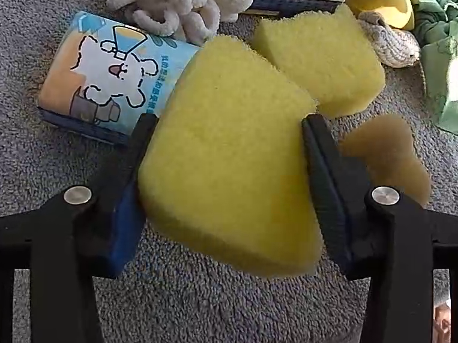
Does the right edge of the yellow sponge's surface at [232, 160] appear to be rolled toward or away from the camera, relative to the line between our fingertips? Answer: Away from the camera
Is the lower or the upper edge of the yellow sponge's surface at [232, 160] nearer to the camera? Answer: The lower edge
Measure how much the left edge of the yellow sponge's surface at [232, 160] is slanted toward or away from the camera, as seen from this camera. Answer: Toward the camera by 23 deg
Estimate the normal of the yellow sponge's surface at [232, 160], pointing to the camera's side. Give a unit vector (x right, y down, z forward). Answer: [0.36, -0.33, -0.87]
